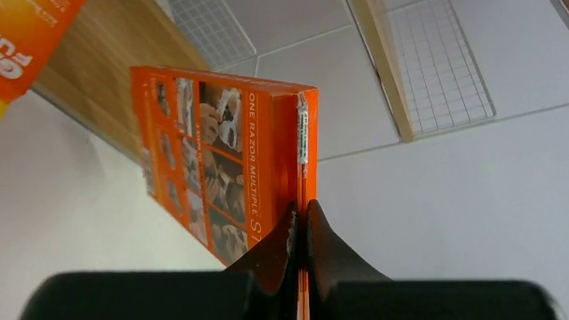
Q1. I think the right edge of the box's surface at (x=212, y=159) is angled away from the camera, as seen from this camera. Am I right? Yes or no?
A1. no

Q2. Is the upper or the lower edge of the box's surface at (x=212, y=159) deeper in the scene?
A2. the lower edge

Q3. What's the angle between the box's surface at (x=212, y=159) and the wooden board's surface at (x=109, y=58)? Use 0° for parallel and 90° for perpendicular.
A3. 61°

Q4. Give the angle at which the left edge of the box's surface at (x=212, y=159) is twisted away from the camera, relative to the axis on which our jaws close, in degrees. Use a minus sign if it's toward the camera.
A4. 46

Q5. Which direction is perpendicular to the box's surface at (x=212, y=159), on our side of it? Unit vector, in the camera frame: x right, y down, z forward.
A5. [-0.75, 0.21, -0.63]

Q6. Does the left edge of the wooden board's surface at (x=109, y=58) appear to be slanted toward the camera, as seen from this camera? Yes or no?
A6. yes

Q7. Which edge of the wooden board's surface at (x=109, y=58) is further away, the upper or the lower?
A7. the upper edge

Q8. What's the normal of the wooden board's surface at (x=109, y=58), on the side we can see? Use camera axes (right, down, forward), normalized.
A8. [0.90, -0.21, -0.38]

